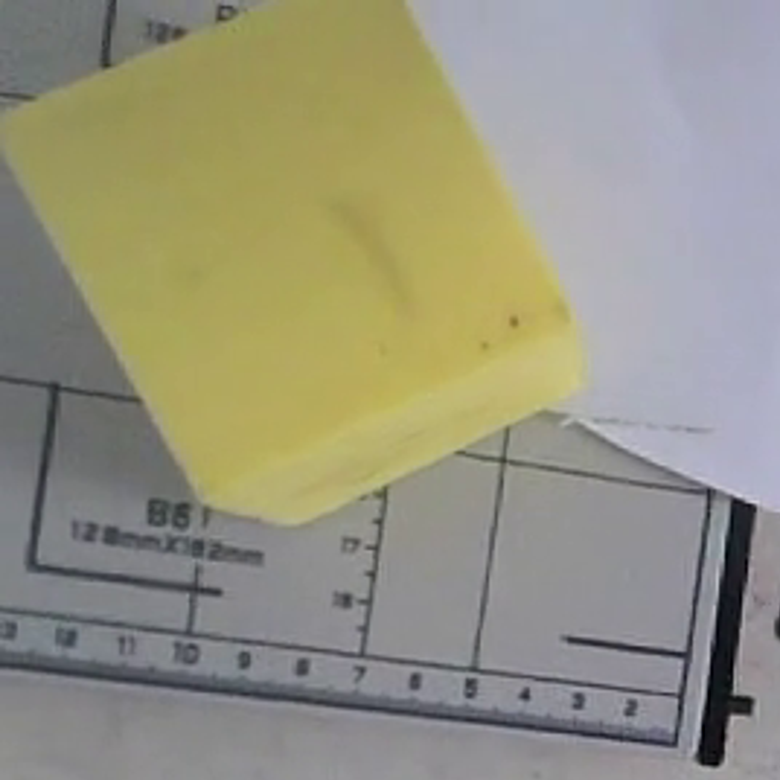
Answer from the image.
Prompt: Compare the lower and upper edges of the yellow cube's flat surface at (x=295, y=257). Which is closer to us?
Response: lower

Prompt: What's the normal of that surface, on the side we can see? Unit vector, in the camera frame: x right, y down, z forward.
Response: (-0.15, -0.16, -0.98)

